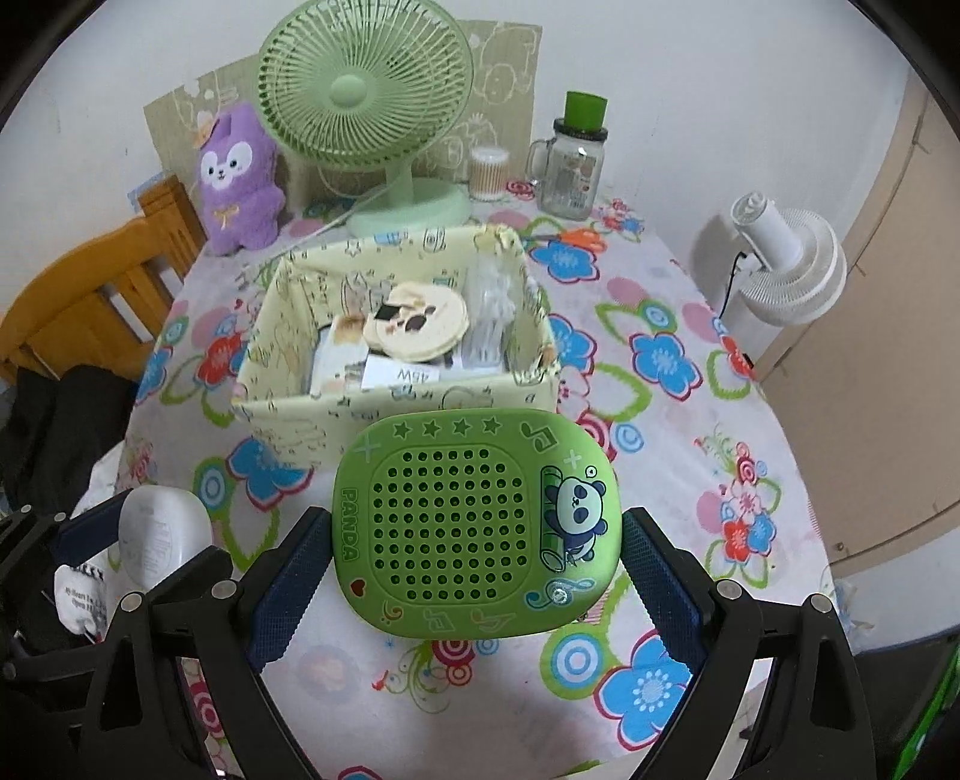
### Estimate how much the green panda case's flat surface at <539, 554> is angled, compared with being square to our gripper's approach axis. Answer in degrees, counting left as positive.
1

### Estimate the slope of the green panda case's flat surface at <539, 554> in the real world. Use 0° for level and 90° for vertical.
12°

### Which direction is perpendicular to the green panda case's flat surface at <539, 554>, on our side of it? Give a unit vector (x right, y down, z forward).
(0.00, -0.37, -0.93)

